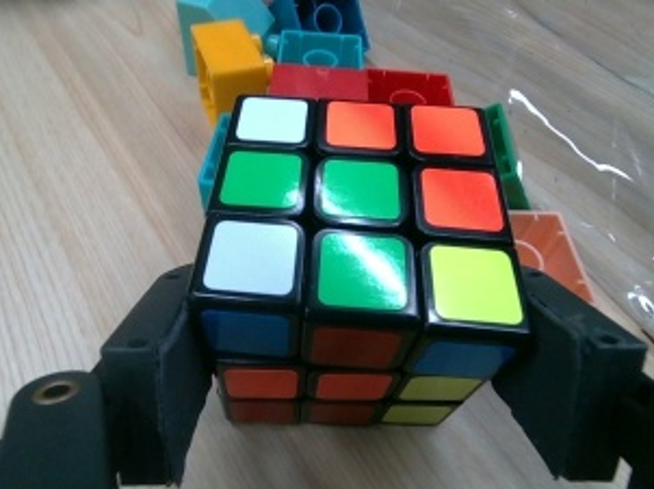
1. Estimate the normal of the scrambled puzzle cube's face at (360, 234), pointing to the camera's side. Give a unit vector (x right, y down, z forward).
x=0.08, y=-0.56, z=-0.82
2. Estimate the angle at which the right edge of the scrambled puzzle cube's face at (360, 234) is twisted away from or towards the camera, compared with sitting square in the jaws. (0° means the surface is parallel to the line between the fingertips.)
away from the camera by 2°
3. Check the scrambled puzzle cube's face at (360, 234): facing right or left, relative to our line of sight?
right
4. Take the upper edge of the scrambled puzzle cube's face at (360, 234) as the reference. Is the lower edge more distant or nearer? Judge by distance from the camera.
nearer
